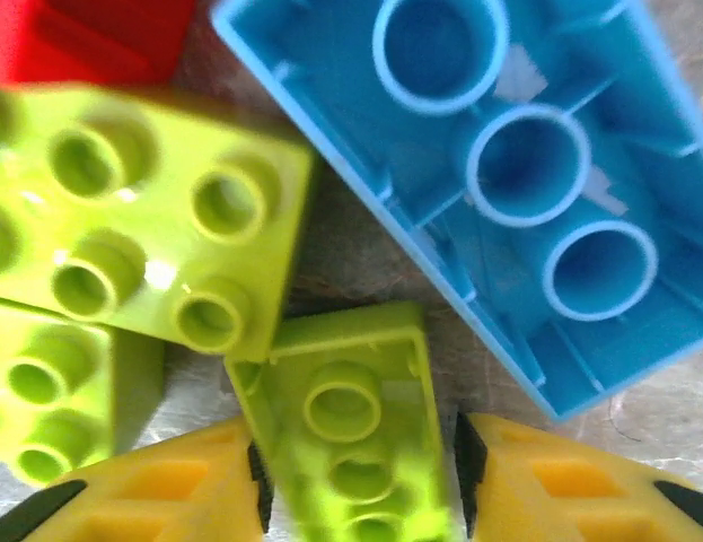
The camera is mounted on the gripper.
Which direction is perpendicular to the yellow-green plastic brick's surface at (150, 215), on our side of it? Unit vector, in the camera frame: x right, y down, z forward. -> (-0.06, 0.42, -0.91)
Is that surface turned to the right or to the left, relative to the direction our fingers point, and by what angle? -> 2 degrees to the left
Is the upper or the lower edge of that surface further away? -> The lower edge
